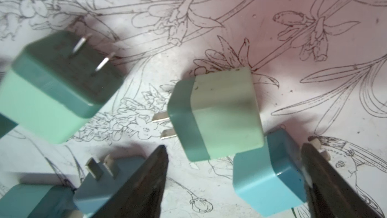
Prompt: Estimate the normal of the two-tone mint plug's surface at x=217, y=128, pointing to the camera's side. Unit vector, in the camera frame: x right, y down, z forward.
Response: (-0.14, 0.61, -0.78)

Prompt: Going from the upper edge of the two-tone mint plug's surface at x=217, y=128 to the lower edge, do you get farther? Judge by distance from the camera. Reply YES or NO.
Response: YES

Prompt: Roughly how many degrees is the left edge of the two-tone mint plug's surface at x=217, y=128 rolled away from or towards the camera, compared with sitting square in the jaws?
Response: towards by 3°

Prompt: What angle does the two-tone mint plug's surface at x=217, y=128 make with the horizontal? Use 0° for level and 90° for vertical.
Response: 4°

